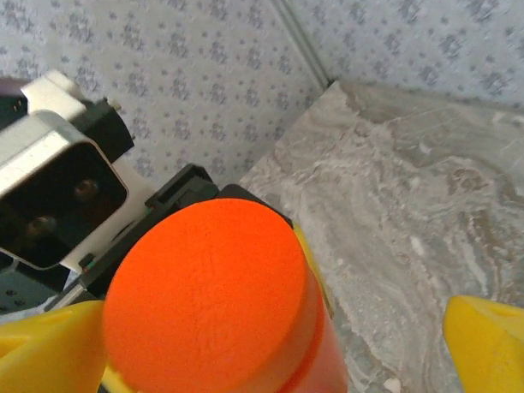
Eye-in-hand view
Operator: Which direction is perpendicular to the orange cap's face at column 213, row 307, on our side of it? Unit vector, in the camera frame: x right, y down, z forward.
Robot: [-0.24, -0.61, -0.75]
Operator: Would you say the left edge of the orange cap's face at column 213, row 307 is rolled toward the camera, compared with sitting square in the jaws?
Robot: no
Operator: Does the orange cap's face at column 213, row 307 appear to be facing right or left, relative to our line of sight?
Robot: left
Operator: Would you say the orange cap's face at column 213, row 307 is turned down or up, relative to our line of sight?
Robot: up
